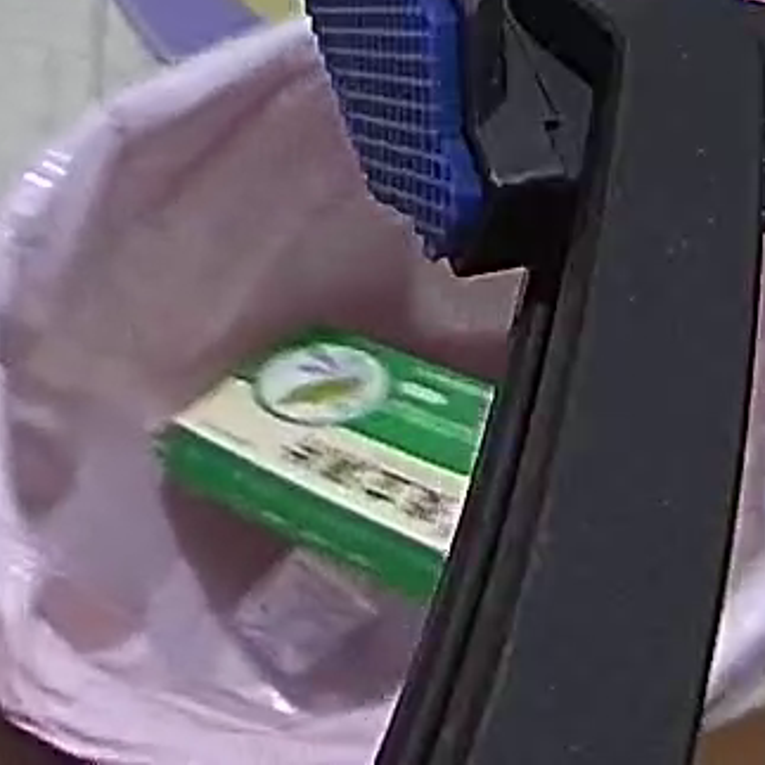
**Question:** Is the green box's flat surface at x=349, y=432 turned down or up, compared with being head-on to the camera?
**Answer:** up

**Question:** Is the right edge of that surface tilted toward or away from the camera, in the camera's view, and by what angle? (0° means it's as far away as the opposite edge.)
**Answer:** 0 deg

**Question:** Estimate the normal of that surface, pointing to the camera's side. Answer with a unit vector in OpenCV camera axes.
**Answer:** (0.00, -0.68, -0.73)

